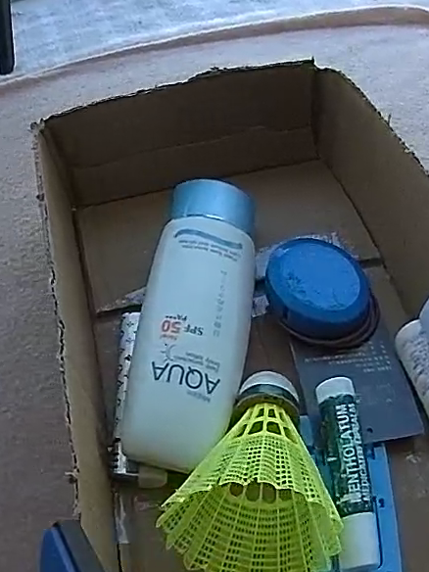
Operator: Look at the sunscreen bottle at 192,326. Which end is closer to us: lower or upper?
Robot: The lower end.
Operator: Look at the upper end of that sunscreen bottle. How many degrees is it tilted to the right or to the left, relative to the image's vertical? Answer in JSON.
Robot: {"direction": "right", "degrees": 11}
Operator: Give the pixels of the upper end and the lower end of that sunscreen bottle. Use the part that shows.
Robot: 215,179 and 159,471
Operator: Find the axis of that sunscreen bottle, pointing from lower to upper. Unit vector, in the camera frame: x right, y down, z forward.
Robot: x=0.14, y=-0.78, z=0.61
